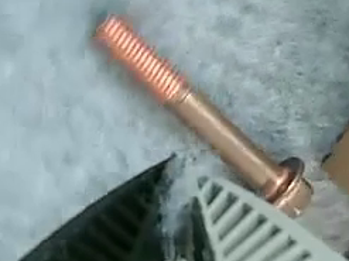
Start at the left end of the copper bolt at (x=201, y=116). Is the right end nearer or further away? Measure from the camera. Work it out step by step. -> Ends: right (x=303, y=210); left (x=99, y=23)
Axis, left to right (right, down, forward): (0.73, 0.66, 0.19)
Result: further away
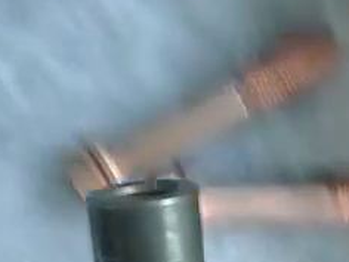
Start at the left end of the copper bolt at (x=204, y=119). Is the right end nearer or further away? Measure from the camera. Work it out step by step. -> Ends: right (x=336, y=46); left (x=76, y=191)
Axis, left to right (right, down, forward): (0.84, -0.47, 0.27)
Result: further away
